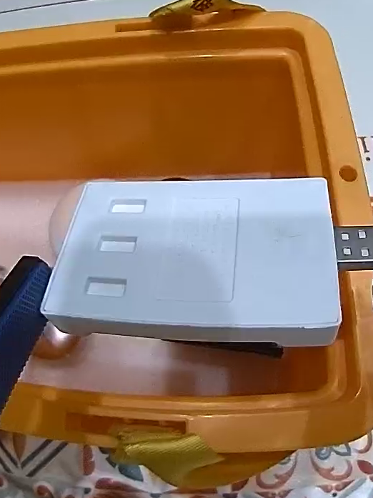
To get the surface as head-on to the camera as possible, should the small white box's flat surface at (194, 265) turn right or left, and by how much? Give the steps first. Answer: Normal (right, down, forward): [-0.14, -0.51, -0.85]
Result: Turn it right by 8 degrees
